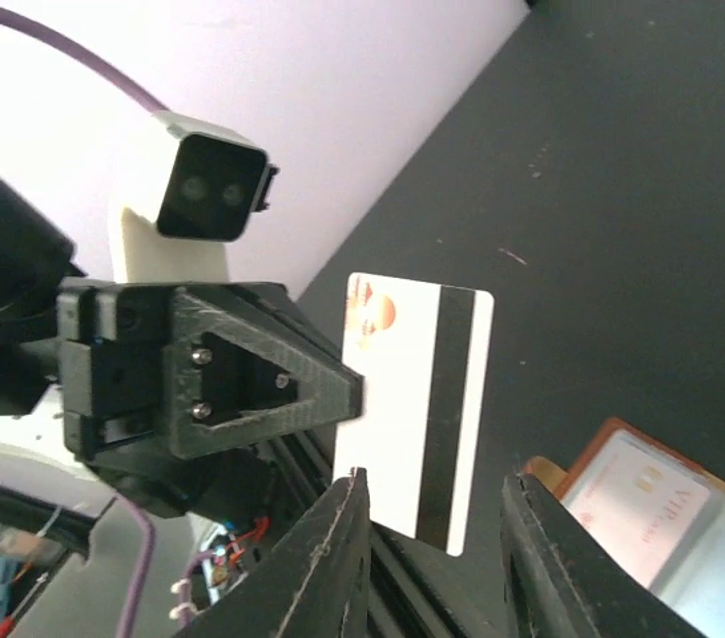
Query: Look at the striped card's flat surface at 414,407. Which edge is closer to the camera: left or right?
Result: right
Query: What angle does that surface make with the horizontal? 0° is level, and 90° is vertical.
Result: 39 deg
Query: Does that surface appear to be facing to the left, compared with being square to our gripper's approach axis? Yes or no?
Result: yes
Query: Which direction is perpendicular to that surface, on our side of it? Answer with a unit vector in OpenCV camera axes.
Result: x=-0.61, y=0.03, z=-0.79
